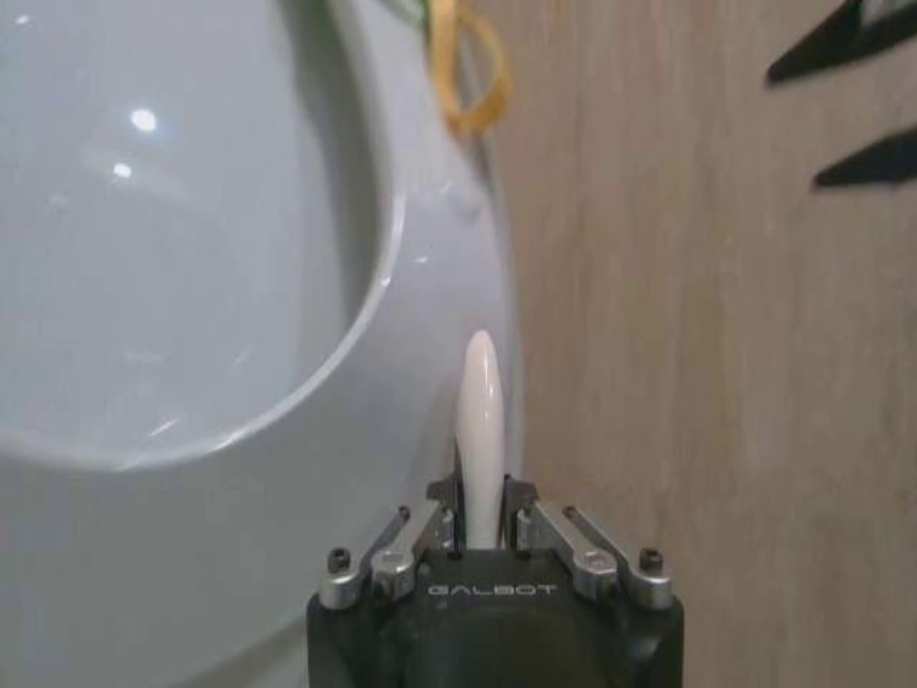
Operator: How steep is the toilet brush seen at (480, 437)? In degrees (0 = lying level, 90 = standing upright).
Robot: 9°
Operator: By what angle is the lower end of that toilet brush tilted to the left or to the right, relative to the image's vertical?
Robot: right by 1°
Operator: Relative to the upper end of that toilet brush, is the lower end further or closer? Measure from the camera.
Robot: closer
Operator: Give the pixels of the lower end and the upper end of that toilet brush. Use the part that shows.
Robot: (482, 549) and (478, 330)
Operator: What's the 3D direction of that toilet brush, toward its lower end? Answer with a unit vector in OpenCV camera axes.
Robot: (0.00, 0.86, -0.51)
